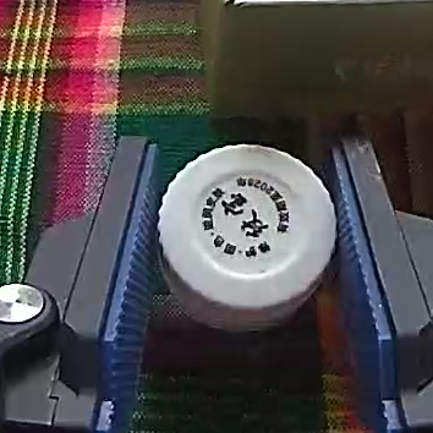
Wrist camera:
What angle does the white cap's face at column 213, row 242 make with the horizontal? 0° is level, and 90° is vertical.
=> 4 degrees
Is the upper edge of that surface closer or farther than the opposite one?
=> farther
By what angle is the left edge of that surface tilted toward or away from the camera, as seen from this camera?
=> toward the camera by 1 degree
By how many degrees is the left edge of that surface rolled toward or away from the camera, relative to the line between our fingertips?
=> toward the camera by 2 degrees
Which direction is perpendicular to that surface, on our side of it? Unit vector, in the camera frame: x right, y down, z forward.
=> [0.02, -0.31, -0.95]
